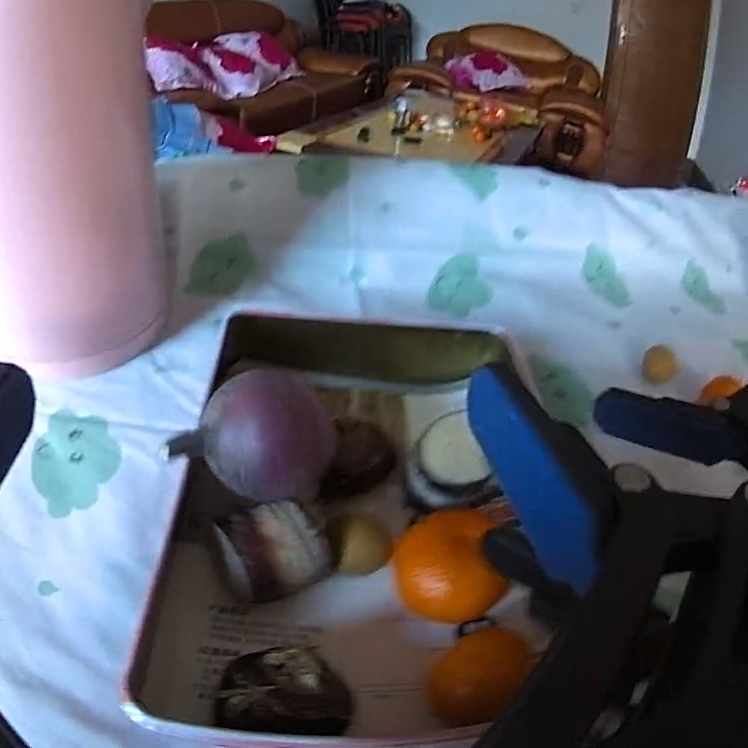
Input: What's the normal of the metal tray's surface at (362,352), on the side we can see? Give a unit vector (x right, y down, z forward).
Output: (0.05, 0.68, -0.73)
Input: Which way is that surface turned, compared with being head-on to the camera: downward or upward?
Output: Down
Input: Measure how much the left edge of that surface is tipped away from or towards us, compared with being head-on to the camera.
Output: 3° towards
